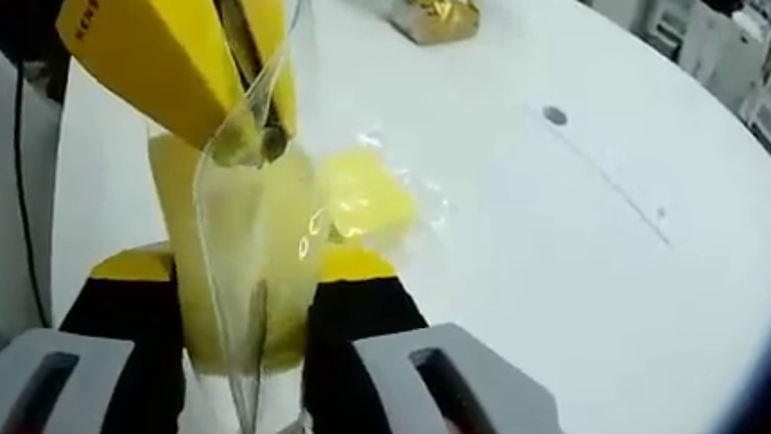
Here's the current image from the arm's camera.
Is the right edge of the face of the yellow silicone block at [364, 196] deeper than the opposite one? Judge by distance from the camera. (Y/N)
Y
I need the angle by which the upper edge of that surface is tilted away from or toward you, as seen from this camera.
Away from me by 41°
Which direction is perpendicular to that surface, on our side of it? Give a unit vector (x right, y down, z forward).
(0.20, -0.60, -0.77)
